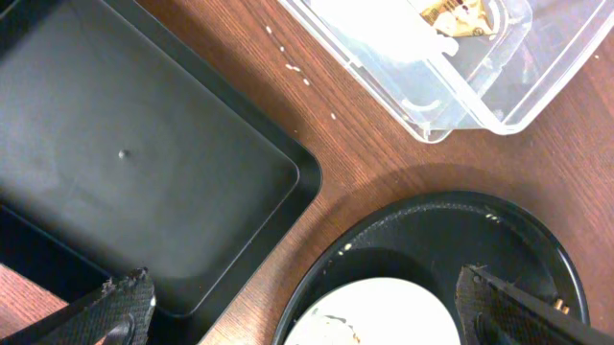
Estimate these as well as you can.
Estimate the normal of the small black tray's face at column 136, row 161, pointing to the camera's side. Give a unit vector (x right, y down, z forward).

[0.23, 0.03, -0.97]

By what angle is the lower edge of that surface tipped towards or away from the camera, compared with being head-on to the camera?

0 degrees

